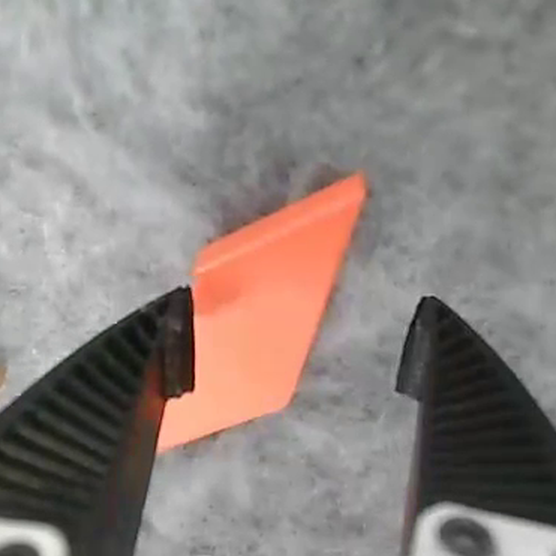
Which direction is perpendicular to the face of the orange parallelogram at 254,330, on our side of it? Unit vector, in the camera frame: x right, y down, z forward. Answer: [0.05, 0.55, -0.83]
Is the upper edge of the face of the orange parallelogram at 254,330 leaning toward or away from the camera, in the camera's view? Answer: toward
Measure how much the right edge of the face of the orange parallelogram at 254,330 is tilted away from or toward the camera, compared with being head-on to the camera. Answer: away by 2°
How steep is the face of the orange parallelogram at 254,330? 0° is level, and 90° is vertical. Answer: 3°
